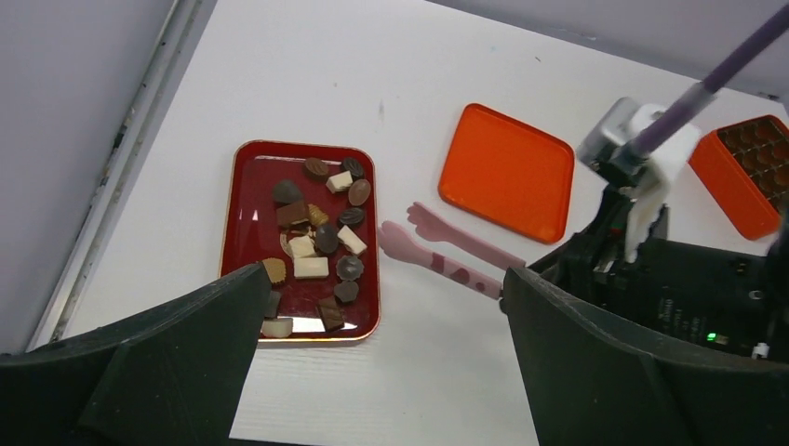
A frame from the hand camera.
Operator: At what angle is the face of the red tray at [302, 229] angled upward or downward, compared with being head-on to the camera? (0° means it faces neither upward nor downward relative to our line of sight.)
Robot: up by 24 degrees
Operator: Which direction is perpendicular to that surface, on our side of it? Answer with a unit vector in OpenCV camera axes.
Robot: x=0.21, y=-0.42, z=-0.88
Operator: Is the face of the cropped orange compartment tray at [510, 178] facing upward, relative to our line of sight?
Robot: yes
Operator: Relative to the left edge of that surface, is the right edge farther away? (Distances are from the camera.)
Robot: yes
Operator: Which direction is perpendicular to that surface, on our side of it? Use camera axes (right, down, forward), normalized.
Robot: x=0.22, y=-0.42, z=-0.88
